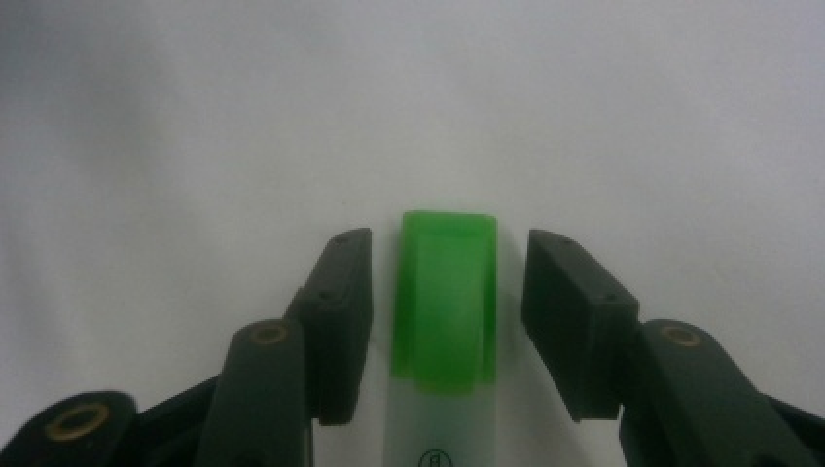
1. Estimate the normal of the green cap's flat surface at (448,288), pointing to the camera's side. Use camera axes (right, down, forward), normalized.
x=0.04, y=-0.33, z=-0.94
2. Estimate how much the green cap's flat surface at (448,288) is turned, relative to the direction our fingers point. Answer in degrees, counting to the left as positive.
-3
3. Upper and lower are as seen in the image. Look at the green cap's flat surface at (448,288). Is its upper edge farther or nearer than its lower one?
Farther
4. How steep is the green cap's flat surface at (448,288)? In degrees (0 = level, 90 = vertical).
6°
